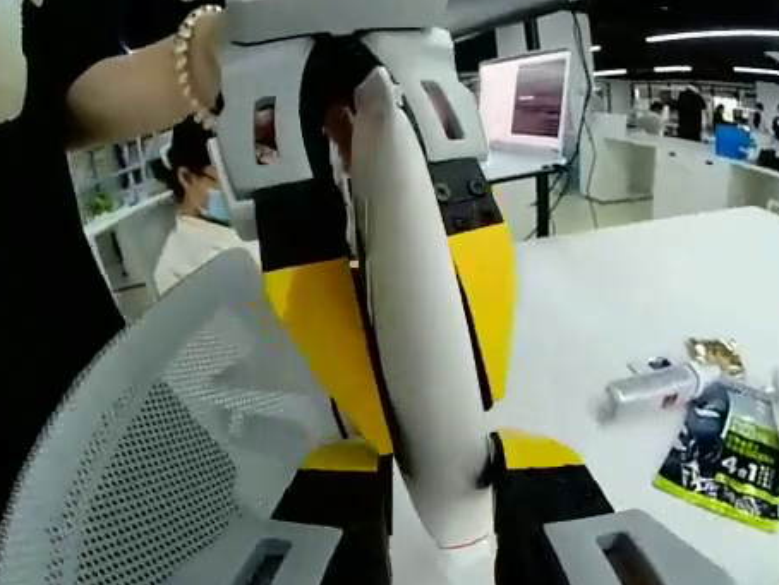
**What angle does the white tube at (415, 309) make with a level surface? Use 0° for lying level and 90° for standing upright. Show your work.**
Ends: upper (375, 69); lower (464, 546)
Axis, lower to upper (right, down, forward): [-0.18, -0.98, -0.12]
Up: [-0.15, -0.88, -0.45]
Result: 70°

